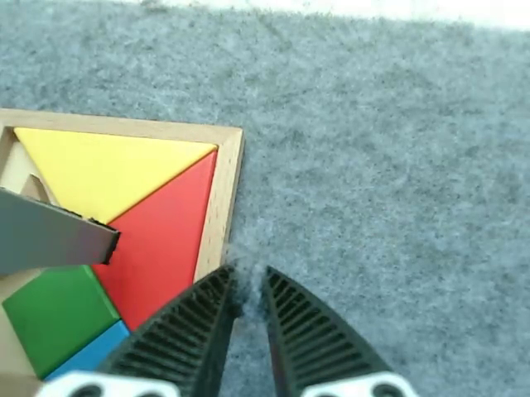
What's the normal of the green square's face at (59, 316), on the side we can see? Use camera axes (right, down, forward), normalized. [-0.07, -0.33, -0.94]
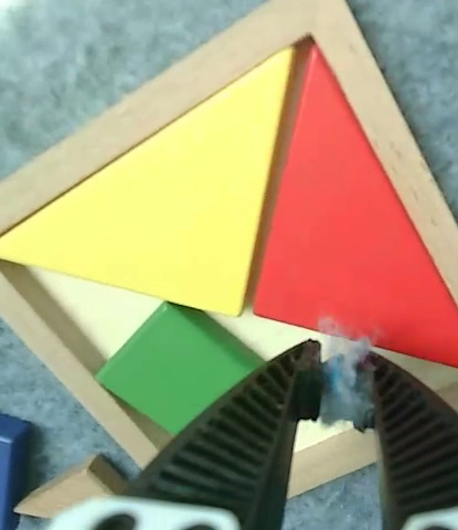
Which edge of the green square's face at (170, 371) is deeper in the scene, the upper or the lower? lower
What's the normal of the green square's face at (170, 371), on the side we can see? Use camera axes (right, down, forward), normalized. [-0.30, 0.36, -0.88]
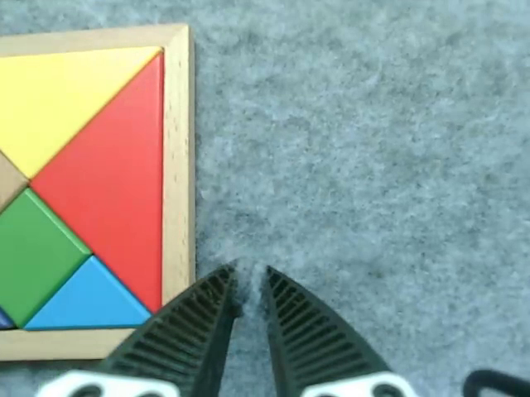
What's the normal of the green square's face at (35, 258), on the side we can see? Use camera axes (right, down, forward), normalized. [-0.07, -0.14, -0.99]
